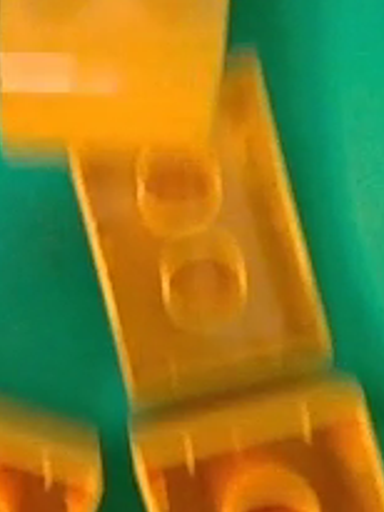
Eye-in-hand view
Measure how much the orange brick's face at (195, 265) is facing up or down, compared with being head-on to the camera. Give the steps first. Normal (right, down, forward): (0.09, -0.04, -1.00)
Result: up by 2 degrees
